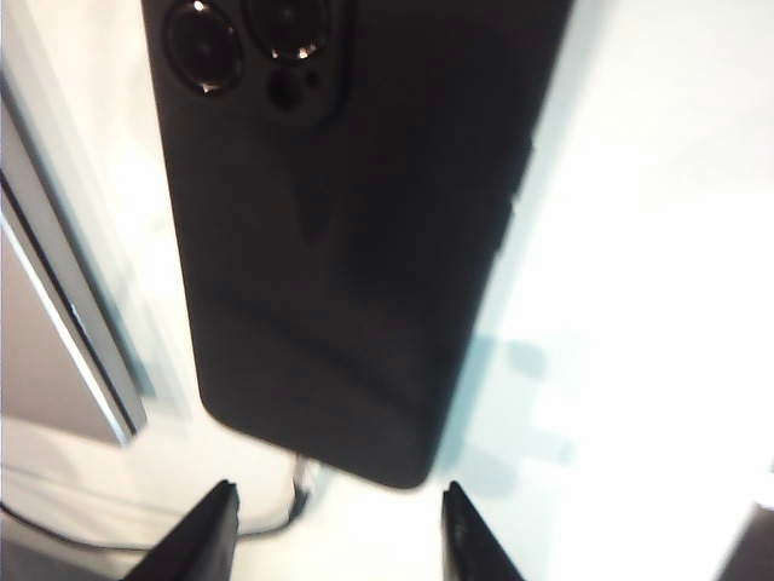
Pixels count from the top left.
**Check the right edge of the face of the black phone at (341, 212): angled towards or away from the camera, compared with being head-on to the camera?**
Towards

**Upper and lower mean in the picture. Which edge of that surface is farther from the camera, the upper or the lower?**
Lower

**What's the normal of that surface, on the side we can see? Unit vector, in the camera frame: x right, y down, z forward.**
(-0.31, 0.60, -0.74)

